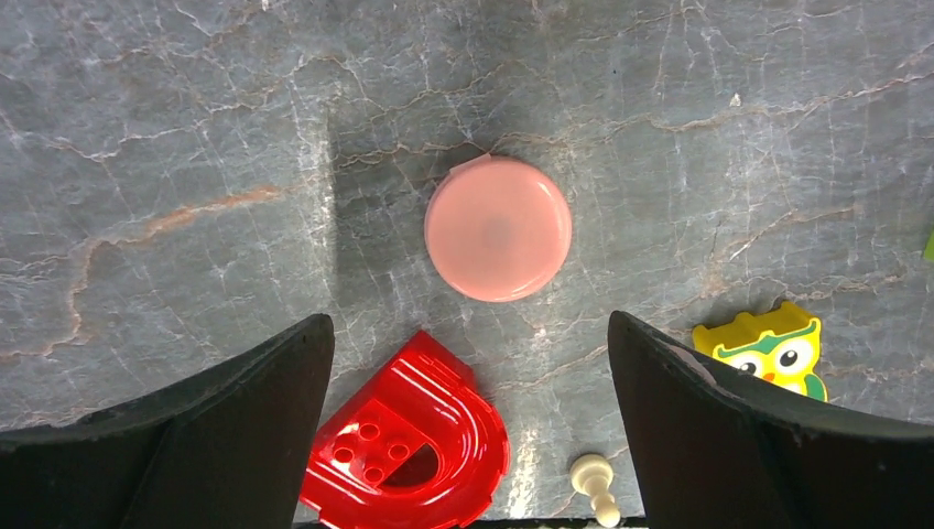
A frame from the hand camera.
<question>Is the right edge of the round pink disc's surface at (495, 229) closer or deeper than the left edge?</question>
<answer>deeper</answer>
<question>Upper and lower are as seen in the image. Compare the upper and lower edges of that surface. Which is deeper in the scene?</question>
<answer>lower</answer>
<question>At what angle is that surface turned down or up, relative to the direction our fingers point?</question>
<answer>31 degrees up</answer>
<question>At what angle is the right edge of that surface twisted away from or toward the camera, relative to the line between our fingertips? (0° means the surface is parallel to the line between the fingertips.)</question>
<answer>6 degrees away</answer>
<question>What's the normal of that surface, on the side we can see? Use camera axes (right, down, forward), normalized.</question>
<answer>x=0.09, y=0.33, z=-0.94</answer>
